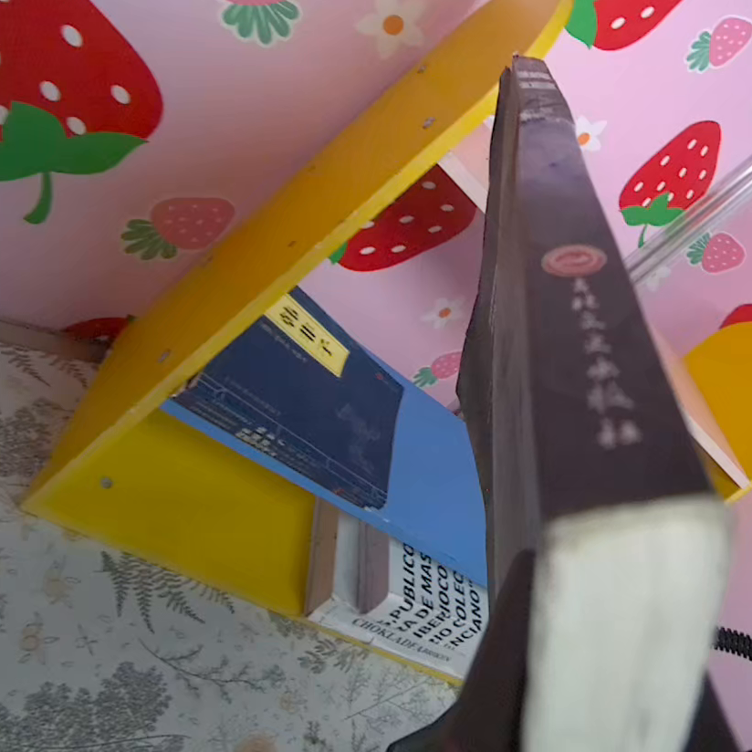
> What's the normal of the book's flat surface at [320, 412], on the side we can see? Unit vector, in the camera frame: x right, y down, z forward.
(0.70, -0.39, -0.60)
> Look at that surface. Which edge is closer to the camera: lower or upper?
the lower edge
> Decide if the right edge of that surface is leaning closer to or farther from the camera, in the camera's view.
farther from the camera
